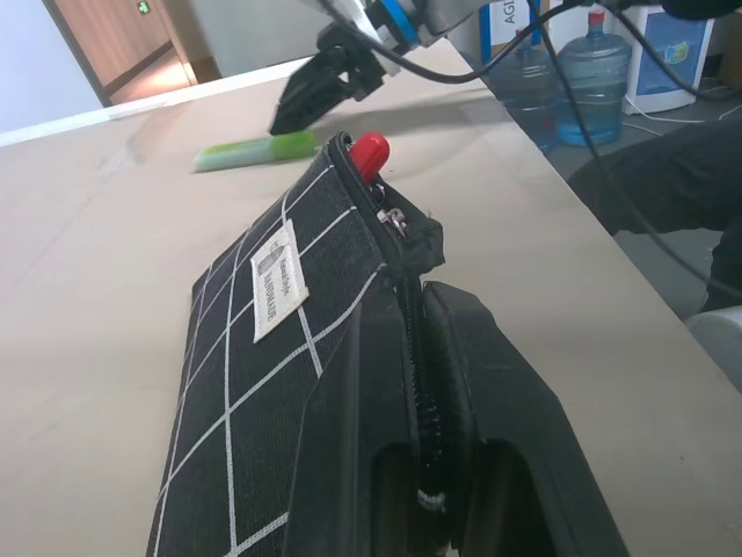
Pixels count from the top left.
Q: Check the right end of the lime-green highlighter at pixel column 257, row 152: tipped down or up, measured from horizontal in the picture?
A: Up
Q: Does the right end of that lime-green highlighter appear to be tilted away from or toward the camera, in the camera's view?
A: Toward
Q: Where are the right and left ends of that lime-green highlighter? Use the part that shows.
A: column 316, row 142 and column 194, row 162
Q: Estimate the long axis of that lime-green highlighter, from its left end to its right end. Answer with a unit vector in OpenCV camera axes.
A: [0.94, -0.04, -0.34]
